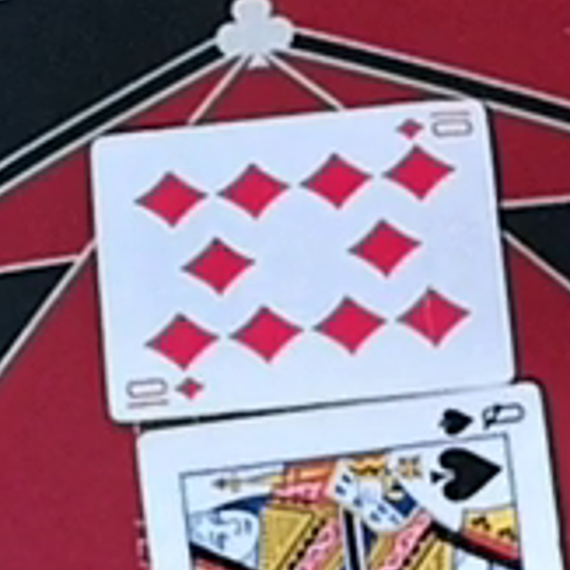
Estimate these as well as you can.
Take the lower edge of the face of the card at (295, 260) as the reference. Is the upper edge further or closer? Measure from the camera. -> further
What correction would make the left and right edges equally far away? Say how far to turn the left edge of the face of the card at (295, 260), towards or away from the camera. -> turn it 4 degrees towards the camera
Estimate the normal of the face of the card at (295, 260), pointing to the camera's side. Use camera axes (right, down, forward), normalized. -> x=-0.08, y=-0.14, z=-0.99
